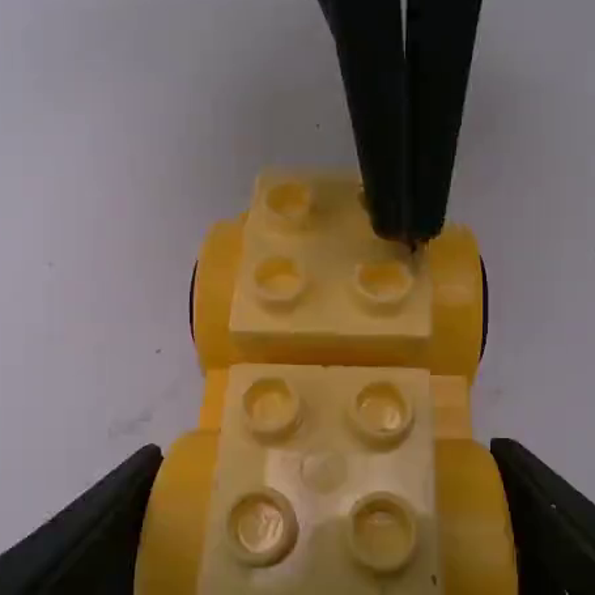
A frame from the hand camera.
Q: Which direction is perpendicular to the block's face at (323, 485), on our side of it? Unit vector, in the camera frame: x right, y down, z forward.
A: (-0.09, -0.51, -0.85)
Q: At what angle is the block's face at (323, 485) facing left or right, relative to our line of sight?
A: 3 degrees left
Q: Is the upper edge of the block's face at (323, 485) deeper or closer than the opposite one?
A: Deeper
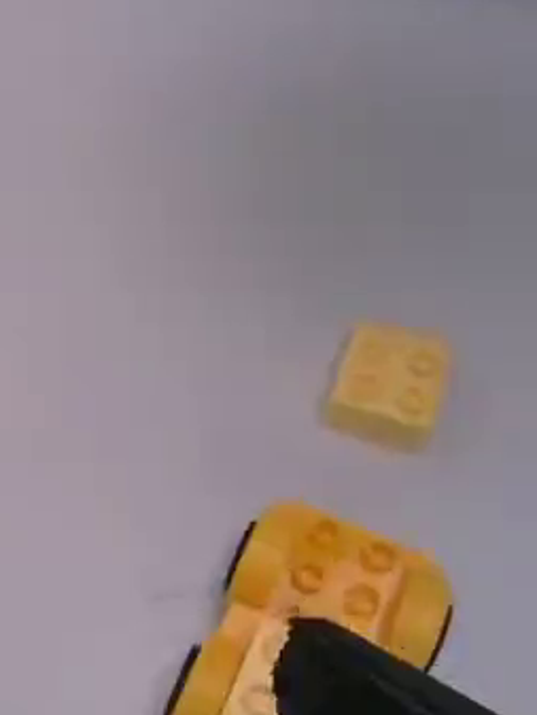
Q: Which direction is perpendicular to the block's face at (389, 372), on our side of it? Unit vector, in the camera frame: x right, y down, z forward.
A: (0.03, -0.55, -0.84)
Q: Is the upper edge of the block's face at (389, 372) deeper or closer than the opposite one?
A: Deeper
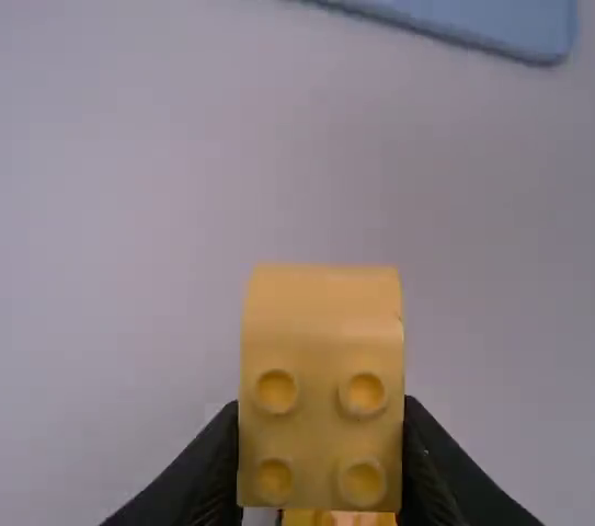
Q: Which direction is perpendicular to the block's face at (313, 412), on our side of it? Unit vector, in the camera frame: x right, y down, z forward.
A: (-0.12, -0.04, -0.99)
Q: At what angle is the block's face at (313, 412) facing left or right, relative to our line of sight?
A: 5 degrees left
